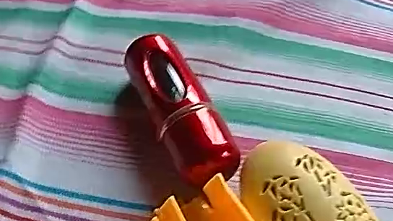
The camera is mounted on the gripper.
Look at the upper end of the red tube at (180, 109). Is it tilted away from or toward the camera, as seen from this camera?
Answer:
Away from the camera
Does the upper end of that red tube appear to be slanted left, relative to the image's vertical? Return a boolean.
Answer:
True
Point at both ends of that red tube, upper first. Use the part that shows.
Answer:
(140, 37) and (219, 183)
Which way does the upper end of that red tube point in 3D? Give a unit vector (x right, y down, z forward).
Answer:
[-0.42, -0.75, 0.51]
